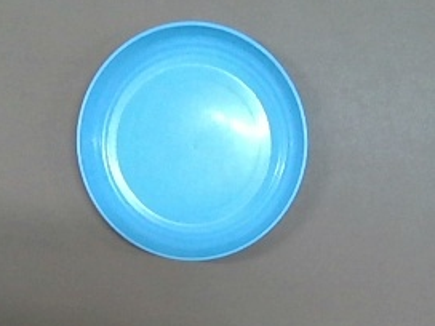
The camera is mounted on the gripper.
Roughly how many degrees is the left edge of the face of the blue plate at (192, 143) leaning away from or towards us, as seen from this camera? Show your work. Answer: Normal (right, down, forward): (-0.04, -0.01, -1.00)
Result: away by 4 deg
